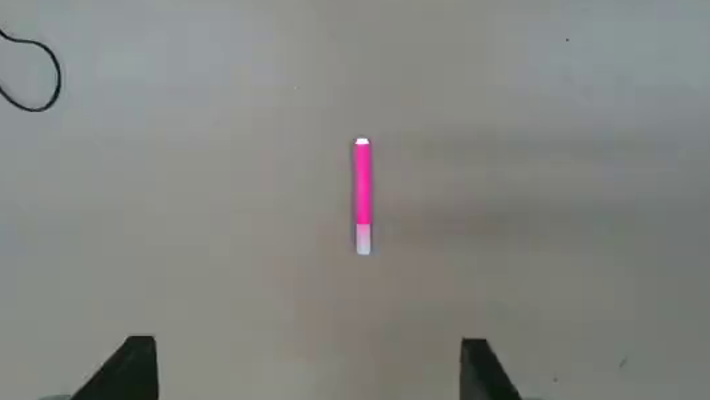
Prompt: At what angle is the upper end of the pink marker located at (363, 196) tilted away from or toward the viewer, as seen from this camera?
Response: toward the viewer by 9 degrees

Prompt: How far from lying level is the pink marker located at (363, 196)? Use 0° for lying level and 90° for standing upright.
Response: 2 degrees

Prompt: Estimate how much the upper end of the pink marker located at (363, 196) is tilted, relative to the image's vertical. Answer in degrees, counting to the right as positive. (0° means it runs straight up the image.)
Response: -1

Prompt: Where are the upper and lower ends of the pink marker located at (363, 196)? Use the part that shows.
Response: (362, 137) and (364, 255)

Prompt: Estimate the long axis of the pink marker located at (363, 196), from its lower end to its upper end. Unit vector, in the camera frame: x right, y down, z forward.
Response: x=-0.02, y=-0.99, z=-0.16

